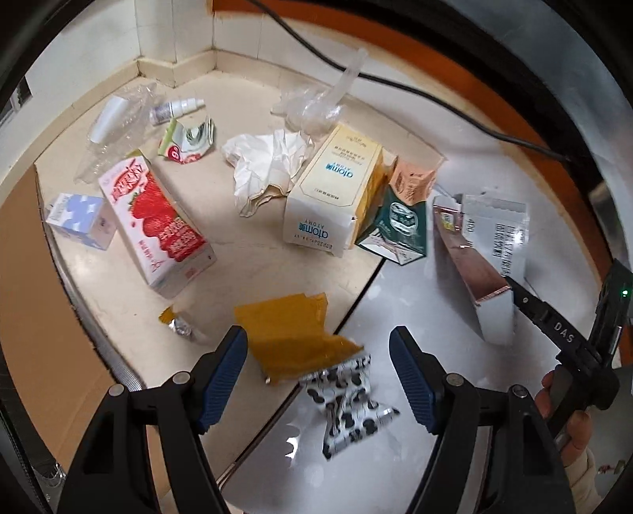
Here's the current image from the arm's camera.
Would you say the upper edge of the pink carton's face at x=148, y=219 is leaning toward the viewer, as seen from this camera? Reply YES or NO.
NO

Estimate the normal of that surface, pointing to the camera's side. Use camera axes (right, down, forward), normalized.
[0.21, -0.38, -0.90]

